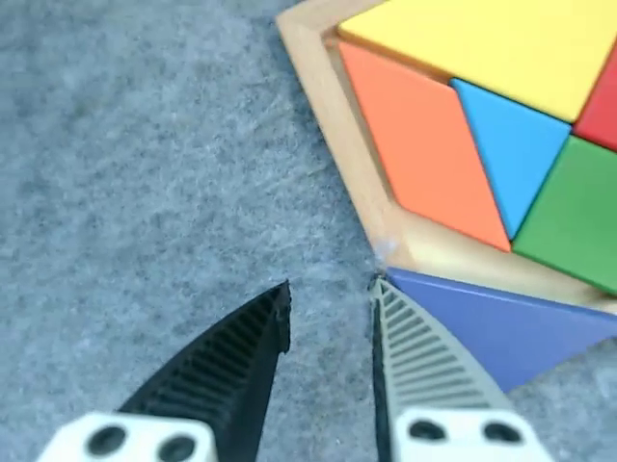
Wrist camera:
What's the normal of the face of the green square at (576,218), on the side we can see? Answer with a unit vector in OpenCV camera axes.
[-0.09, 0.15, -0.98]
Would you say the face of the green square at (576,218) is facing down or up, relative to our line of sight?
down
